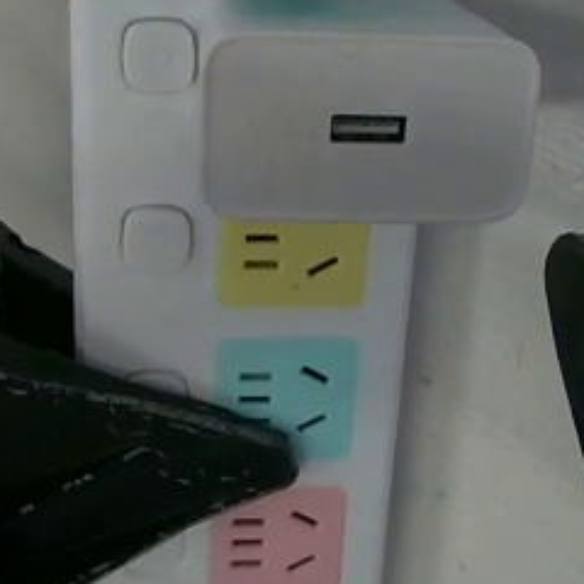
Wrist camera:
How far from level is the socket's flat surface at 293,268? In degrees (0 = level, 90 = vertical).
47°

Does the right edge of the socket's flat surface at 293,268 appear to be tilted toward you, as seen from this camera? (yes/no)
No

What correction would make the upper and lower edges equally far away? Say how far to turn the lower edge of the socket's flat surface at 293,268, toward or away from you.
Turn it toward me by 24°

